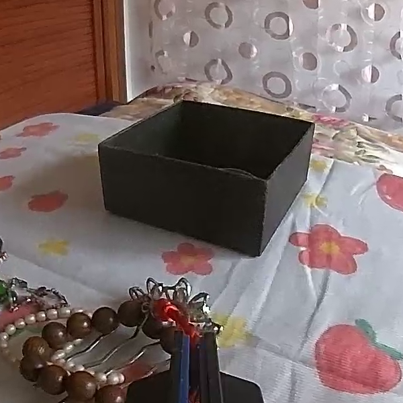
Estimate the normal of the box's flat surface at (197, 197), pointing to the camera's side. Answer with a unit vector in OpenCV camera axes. x=-0.45, y=0.45, z=-0.77
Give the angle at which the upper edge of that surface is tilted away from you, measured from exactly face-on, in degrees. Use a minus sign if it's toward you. -30
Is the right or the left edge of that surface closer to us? right
